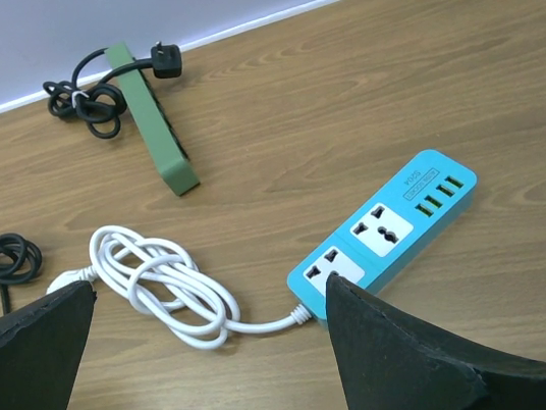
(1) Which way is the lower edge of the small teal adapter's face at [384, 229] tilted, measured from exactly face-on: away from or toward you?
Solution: toward me
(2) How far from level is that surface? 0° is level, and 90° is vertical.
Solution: 0°
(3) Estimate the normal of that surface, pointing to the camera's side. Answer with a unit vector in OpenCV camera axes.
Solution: (-0.25, -0.49, -0.83)
